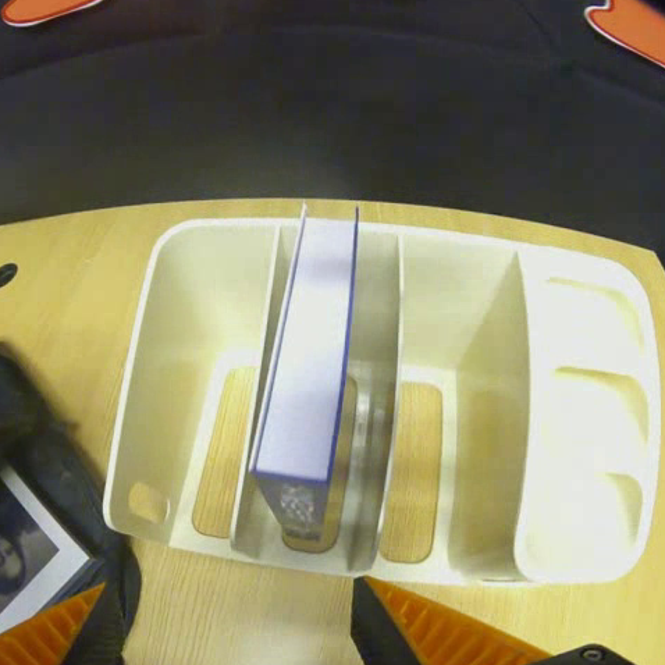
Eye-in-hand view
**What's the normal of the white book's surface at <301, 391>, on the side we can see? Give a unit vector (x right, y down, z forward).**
[0.16, -0.61, -0.77]

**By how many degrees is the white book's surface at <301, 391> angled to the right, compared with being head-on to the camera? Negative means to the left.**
7

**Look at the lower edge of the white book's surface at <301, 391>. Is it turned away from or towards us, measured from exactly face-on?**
towards

